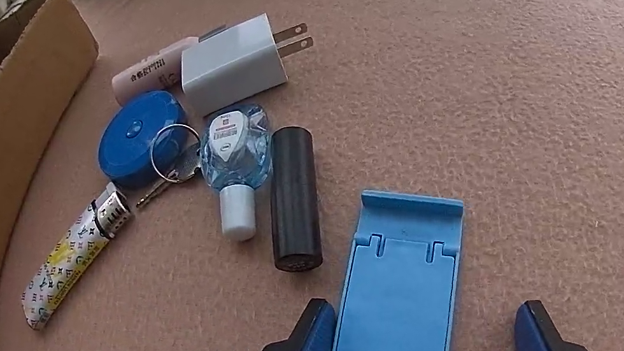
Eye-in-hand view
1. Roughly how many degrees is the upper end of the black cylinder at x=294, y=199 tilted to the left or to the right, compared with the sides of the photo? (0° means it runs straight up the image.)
2 degrees left.
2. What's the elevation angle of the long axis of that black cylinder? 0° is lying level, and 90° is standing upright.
0 degrees.
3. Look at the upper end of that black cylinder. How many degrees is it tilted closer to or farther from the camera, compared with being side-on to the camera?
30 degrees farther.
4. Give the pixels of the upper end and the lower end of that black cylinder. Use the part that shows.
x=293, y=126 and x=299, y=271
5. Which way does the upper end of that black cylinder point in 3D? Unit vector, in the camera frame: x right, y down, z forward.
x=-0.05, y=-0.84, z=0.54
